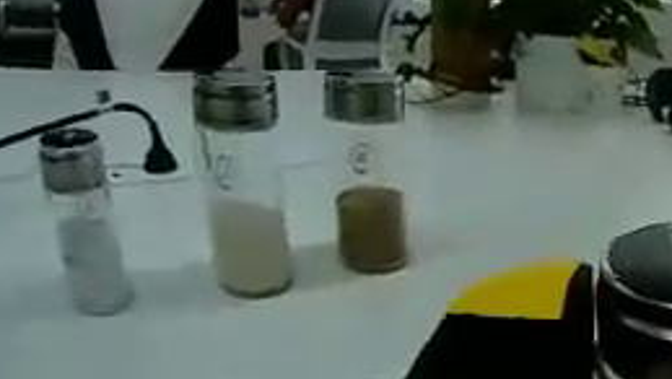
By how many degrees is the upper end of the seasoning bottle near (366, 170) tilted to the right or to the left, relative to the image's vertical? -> to the left by 4°
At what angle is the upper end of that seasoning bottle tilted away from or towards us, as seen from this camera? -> towards us by 17°
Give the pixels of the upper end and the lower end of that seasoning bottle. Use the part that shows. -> (362, 70) and (377, 270)
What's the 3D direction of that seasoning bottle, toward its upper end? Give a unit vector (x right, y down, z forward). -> (-0.06, -0.95, -0.32)
